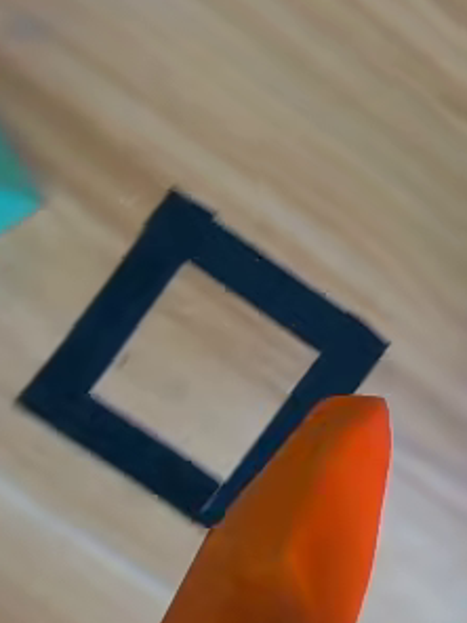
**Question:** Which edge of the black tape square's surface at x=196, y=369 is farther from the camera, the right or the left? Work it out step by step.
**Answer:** Normal (right, down, forward): [-0.34, -0.04, -0.94]
Result: Left.

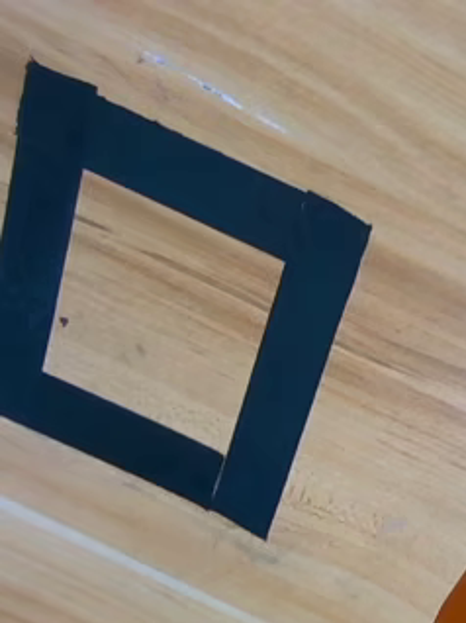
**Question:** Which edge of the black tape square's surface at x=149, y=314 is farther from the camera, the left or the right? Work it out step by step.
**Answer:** Normal (right, down, forward): [-0.55, 0.09, -0.83]
Result: Left.

